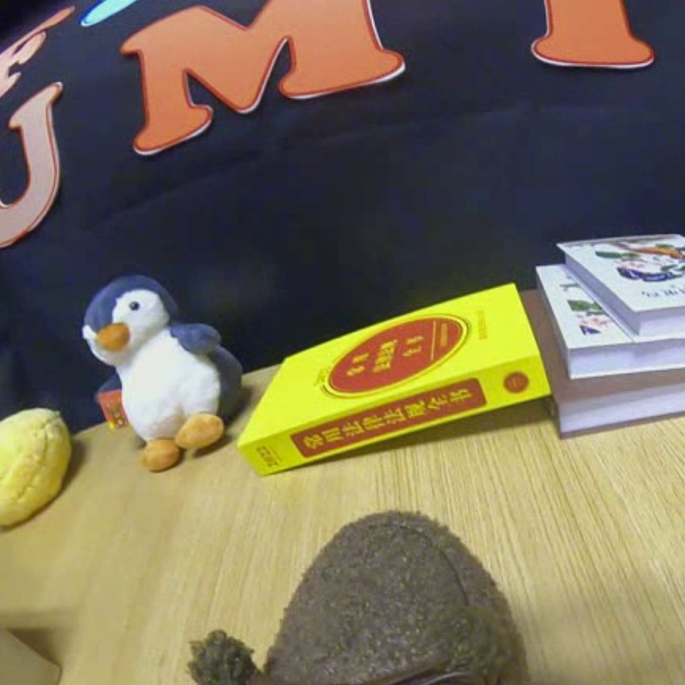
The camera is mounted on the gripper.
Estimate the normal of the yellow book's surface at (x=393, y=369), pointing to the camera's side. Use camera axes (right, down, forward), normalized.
[-0.44, -0.83, -0.34]
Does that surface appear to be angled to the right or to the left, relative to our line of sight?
to the left
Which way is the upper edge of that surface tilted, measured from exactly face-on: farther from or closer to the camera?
farther from the camera
